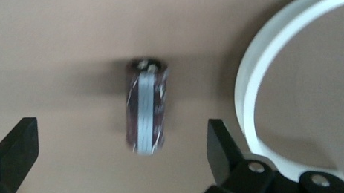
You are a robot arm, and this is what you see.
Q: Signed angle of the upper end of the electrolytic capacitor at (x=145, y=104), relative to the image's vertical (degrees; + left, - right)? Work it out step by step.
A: Ends: upper (x=147, y=58); lower (x=144, y=154)
Result: -2
